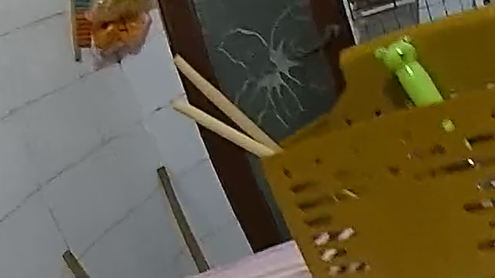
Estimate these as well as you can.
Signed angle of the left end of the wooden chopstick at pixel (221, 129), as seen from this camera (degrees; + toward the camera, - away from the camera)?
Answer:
0
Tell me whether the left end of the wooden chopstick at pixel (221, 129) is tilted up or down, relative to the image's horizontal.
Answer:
up
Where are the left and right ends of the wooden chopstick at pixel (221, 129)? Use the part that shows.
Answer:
(172, 101) and (272, 157)
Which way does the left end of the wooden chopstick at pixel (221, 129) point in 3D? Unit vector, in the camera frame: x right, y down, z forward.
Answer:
x=-0.87, y=-0.49, z=-0.05
